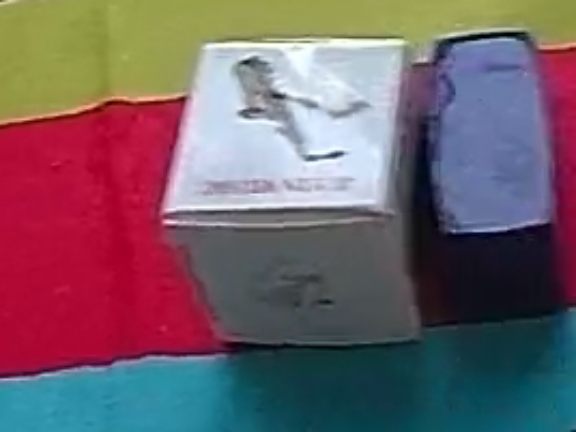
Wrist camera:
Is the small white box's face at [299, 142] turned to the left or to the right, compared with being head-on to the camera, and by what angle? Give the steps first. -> Normal (right, down, forward): x=-0.23, y=-0.58, z=-0.78
Result: 16° left
